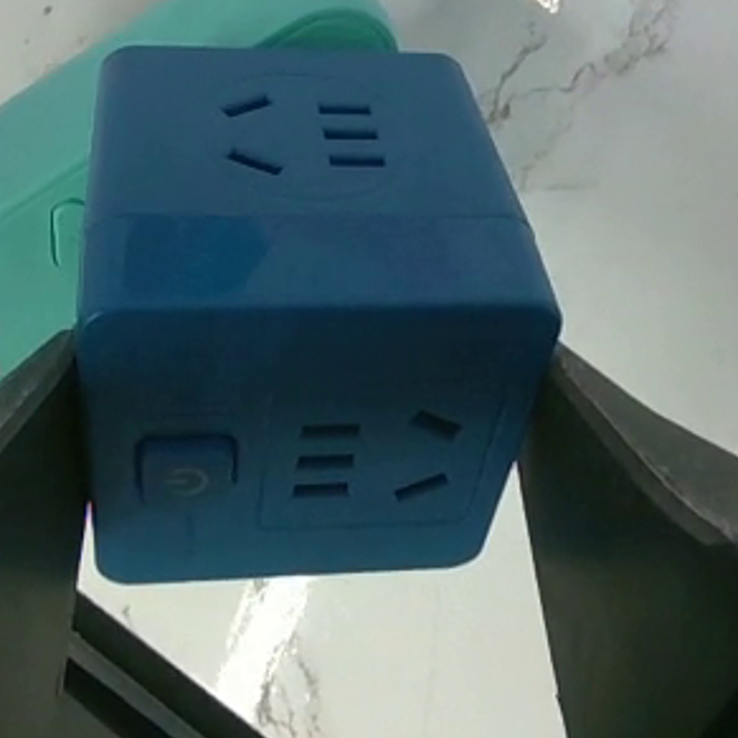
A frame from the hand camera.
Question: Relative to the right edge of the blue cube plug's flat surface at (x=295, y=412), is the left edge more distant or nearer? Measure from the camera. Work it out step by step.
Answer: Normal (right, down, forward): x=0.16, y=0.69, z=-0.71
Result: Nearer.

